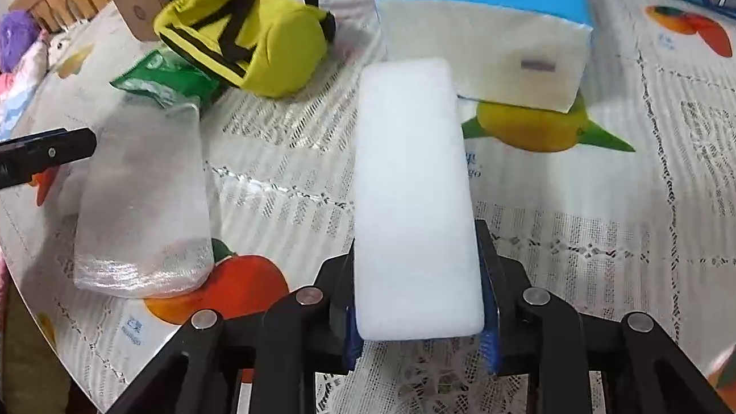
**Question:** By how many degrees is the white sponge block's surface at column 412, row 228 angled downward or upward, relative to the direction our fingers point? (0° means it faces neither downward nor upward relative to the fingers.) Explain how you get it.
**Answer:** Normal (right, down, forward): (-0.18, -0.27, -0.95)
Fingers: (0.15, -0.43, 0.89)
Result: 41° up

